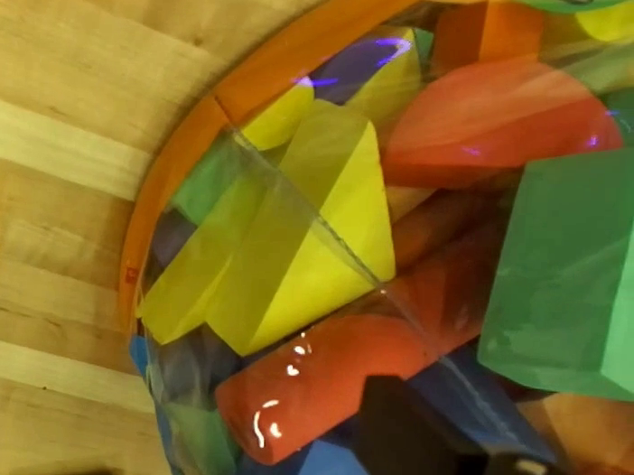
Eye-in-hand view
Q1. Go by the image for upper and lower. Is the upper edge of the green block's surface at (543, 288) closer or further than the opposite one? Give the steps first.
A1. Normal (right, down, forward): (-0.64, -0.38, -0.67)
Result: Further

